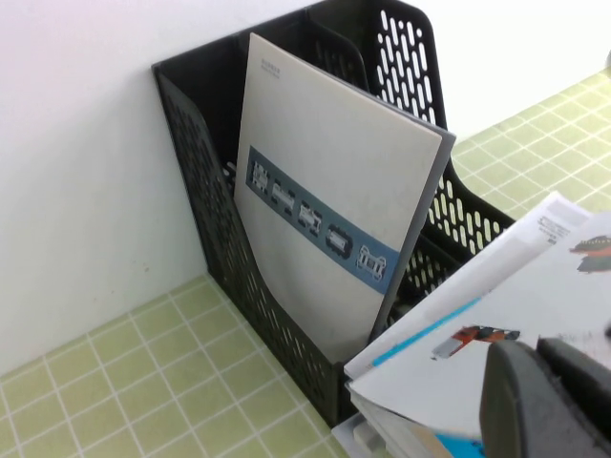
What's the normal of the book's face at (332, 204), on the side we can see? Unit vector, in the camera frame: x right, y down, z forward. (-0.76, 0.25, -0.61)
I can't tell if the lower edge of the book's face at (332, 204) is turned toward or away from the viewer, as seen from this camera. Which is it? away from the viewer
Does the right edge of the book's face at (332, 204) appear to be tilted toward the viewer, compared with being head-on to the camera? yes
